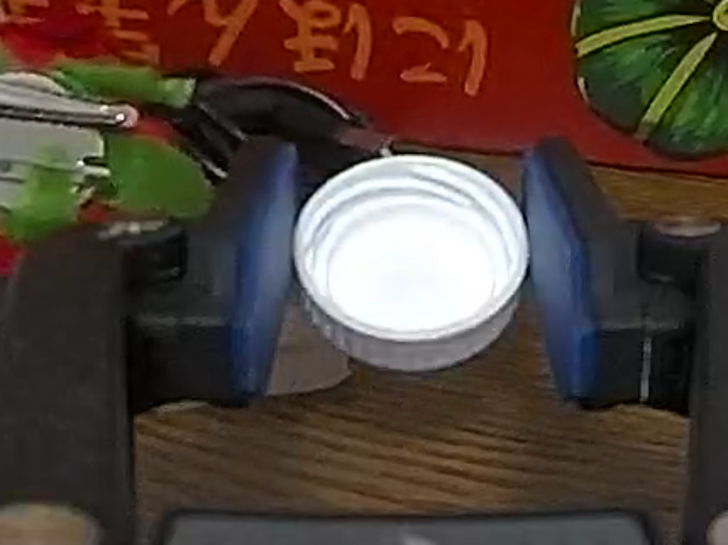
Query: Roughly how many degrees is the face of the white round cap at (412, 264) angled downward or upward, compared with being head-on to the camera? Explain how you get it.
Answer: Normal (right, down, forward): [0.04, -0.45, -0.89]
Result: 27 deg up
